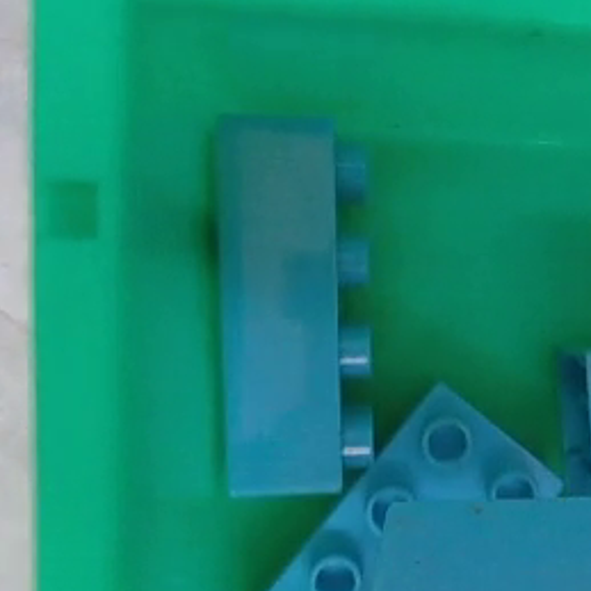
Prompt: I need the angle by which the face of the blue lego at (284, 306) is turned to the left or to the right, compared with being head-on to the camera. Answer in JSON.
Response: {"direction": "left", "degrees": 5}

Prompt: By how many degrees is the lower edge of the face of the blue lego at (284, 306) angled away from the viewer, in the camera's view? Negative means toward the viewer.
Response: -1

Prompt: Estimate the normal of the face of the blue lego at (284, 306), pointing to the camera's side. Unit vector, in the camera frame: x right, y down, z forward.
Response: [-0.08, -0.02, -1.00]

